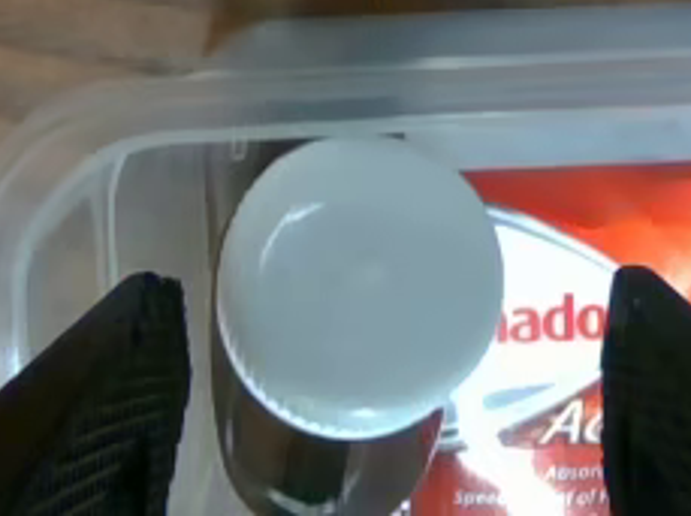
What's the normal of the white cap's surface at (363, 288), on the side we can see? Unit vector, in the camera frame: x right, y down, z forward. x=0.03, y=0.03, z=-1.00
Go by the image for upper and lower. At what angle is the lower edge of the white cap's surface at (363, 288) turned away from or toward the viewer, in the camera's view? Away by 4 deg
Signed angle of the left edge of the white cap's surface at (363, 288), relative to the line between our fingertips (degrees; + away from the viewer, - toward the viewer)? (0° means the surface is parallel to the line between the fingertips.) -3
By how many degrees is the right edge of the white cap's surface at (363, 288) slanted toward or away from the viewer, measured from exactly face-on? Away by 3 deg
